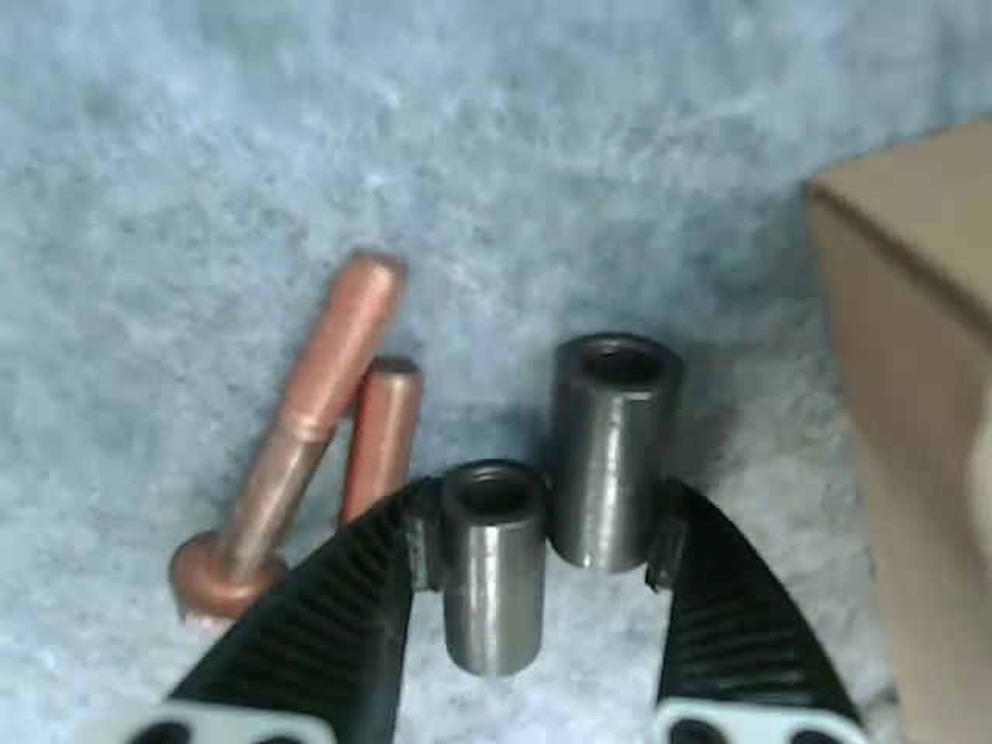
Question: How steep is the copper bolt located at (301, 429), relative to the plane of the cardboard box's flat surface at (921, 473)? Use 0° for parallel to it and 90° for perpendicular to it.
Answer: 50 deg.

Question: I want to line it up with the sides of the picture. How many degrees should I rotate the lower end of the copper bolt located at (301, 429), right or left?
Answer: Turn it 27 deg right.

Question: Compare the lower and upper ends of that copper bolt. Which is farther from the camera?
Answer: Lower.

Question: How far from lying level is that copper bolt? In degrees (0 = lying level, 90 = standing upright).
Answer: 4 deg.

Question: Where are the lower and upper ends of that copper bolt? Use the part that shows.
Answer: (203, 625) and (388, 254)

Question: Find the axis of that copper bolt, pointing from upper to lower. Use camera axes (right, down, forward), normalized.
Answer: [-0.48, 0.78, 0.41]

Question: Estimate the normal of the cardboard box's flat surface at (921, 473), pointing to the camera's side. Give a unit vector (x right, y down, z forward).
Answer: [-0.93, 0.27, 0.26]

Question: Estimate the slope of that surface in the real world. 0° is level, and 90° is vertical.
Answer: 89 deg.

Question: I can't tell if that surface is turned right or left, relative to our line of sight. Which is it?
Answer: Left.

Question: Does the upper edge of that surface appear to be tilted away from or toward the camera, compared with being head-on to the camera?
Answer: Toward.

